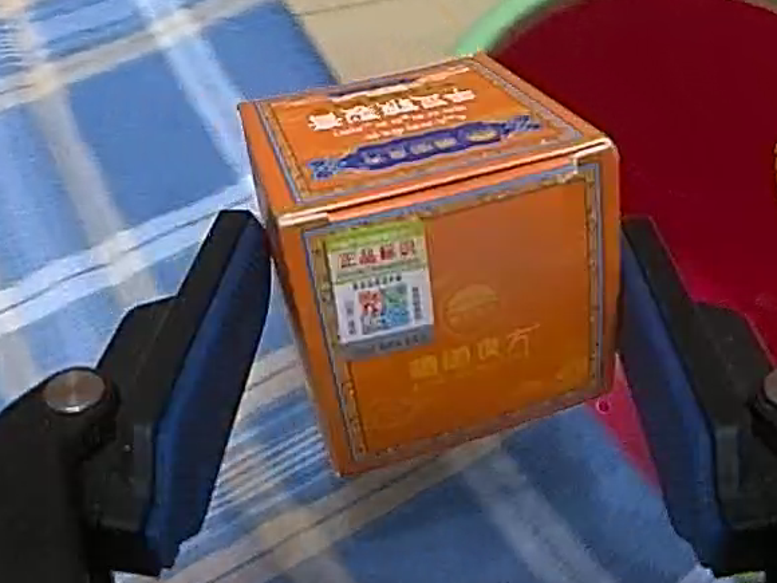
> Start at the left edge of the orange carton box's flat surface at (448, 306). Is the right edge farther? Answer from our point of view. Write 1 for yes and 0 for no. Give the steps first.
Normal (right, down, forward): x=0.20, y=0.45, z=-0.87
Result: 1
